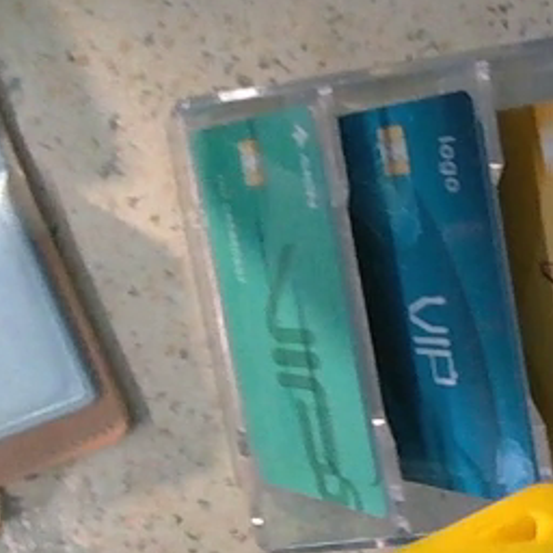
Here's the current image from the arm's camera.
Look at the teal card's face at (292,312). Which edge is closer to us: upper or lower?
the upper edge
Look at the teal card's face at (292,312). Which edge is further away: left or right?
the left edge
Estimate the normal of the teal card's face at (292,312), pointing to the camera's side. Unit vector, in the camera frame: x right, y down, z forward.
[-0.83, 0.22, -0.51]
